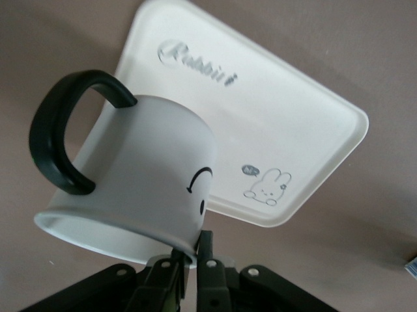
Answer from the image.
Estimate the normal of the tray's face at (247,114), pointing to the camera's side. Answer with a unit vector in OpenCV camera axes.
[0.10, 0.54, -0.83]

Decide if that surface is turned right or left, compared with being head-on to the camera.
right

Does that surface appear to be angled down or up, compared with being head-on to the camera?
down

